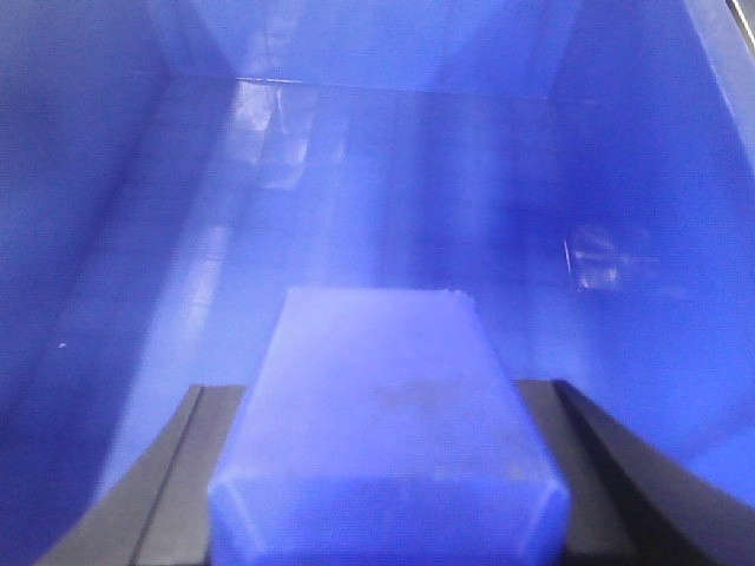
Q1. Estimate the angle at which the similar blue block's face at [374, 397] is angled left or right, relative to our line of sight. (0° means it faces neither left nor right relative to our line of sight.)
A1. 0 degrees

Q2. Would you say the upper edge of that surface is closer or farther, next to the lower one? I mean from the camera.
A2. farther

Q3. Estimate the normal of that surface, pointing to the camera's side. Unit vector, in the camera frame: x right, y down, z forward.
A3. x=0.00, y=-0.90, z=-0.43

